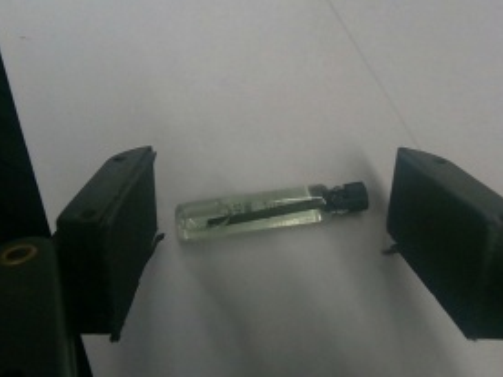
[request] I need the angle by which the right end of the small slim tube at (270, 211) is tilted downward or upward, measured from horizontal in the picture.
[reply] Up by 9°.
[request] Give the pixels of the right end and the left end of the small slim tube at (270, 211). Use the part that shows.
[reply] (367, 196) and (176, 225)
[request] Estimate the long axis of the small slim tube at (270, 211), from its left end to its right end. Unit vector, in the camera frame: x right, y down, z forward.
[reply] [0.99, -0.15, -0.01]
